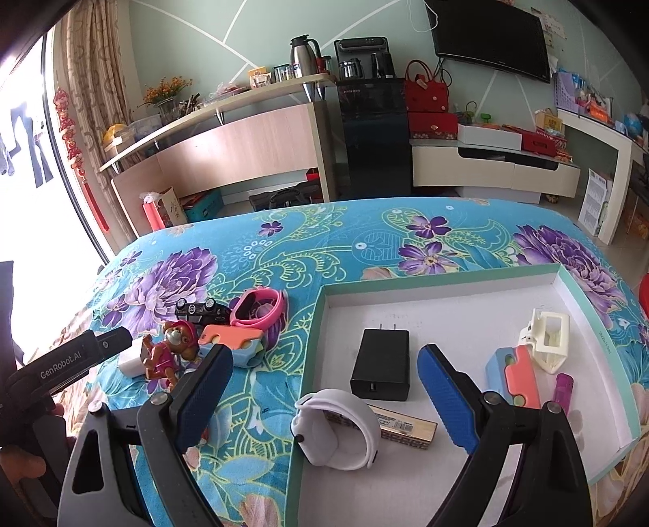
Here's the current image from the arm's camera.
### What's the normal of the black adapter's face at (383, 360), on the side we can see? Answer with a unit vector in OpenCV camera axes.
[-0.17, -0.84, -0.52]

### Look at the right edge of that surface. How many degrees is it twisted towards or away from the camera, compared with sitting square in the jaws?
10° towards

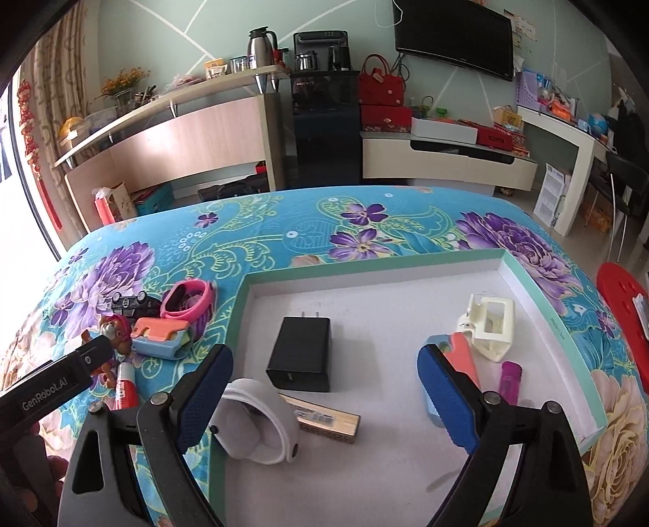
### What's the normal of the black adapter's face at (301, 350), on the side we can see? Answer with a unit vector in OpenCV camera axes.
[-0.07, -0.82, -0.57]

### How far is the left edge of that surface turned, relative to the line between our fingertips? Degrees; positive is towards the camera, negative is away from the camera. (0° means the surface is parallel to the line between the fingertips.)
-4

